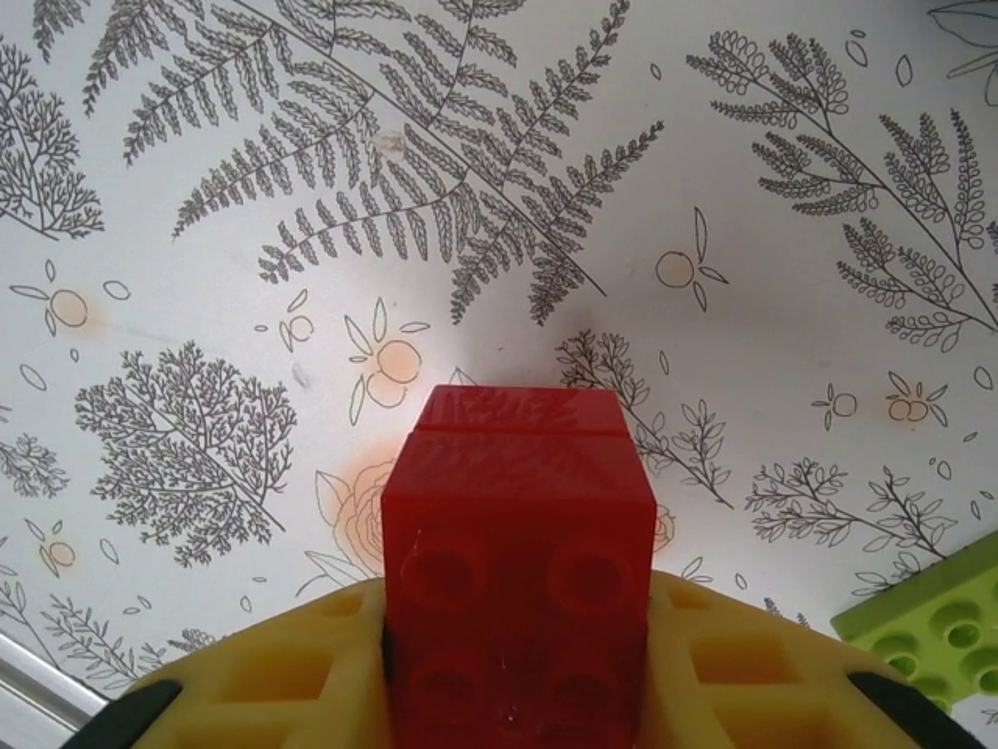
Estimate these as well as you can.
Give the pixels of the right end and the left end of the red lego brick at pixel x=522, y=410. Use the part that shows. x=628, y=416 and x=418, y=405
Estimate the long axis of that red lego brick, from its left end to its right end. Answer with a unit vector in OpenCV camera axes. (0.99, 0.05, -0.11)
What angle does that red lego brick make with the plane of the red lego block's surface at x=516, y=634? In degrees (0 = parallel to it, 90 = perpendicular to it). 3°
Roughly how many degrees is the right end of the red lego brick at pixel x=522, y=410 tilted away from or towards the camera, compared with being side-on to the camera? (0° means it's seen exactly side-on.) Towards the camera by 4°
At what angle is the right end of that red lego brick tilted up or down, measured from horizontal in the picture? Down by 3°
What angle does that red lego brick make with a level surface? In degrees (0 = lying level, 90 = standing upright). 3°
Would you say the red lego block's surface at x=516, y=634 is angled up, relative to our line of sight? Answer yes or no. No
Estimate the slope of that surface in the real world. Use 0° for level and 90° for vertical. 9°
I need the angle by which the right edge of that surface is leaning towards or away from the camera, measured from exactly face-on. Towards the camera by 3°
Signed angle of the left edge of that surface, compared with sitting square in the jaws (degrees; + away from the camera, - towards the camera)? 4
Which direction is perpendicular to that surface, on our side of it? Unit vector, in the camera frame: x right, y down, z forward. (-0.07, 0.14, -0.99)
